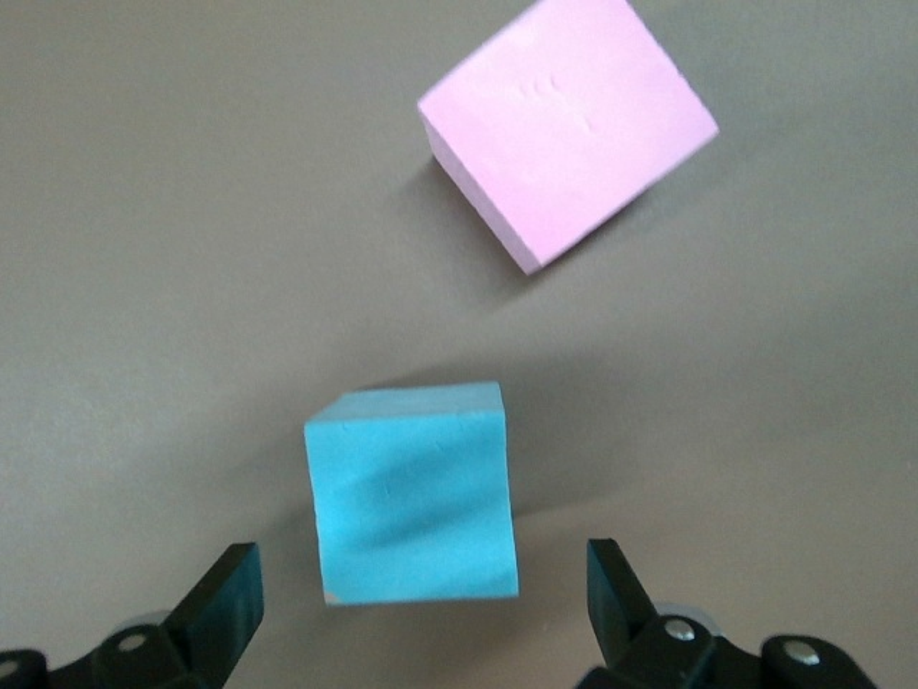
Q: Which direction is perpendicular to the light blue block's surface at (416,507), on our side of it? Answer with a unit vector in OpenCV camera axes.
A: x=-0.05, y=0.08, z=-1.00
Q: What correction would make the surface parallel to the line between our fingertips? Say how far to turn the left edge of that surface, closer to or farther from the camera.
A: Turn it 3 degrees closer to the camera
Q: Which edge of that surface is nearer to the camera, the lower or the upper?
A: Upper
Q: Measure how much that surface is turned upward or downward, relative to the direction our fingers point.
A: 2 degrees up
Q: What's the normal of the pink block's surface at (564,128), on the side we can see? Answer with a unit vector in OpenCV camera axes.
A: x=-0.06, y=0.09, z=-0.99
